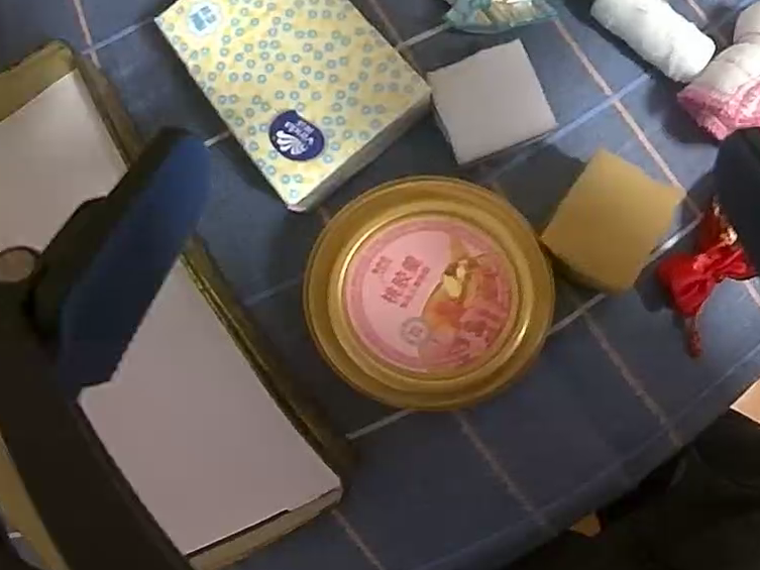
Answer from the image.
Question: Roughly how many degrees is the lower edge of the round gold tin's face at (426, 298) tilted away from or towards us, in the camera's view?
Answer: 1° away from us.

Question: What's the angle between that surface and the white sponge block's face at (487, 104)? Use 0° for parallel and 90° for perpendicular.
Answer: 3°.

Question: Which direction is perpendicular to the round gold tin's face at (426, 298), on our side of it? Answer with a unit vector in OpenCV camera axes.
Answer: (-0.06, 0.00, -1.00)

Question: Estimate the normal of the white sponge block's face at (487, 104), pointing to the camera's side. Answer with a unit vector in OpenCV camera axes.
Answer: (-0.02, 0.04, -1.00)

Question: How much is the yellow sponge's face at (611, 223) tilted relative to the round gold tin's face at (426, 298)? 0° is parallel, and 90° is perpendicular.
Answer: 4°.

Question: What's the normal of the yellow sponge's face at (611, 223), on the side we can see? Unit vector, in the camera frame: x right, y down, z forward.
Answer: (0.02, -0.01, -1.00)

